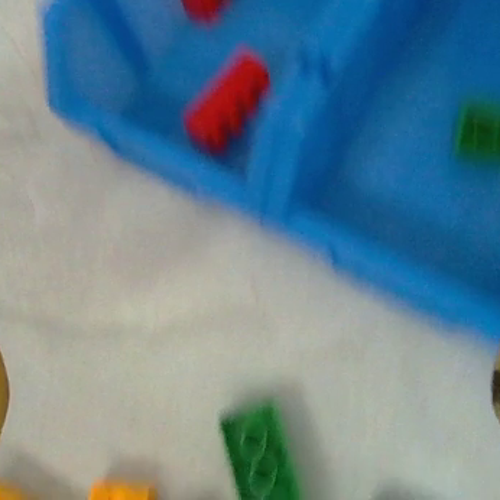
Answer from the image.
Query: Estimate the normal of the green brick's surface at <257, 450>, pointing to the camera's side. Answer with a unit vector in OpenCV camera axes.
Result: (-0.14, -0.21, -0.97)
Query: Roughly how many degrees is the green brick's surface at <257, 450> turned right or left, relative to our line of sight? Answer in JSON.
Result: {"direction": "left", "degrees": 7}
